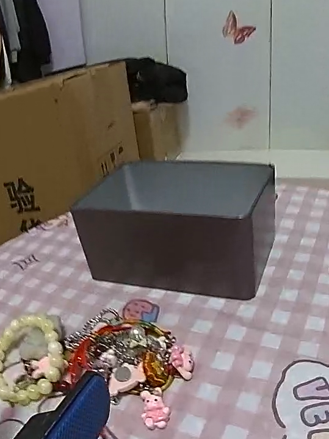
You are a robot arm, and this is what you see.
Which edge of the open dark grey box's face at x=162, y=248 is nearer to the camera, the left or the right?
The right edge
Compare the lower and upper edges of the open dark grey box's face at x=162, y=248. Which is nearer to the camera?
The upper edge
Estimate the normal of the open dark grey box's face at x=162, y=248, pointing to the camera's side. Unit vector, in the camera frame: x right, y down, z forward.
x=-0.40, y=0.50, z=-0.77
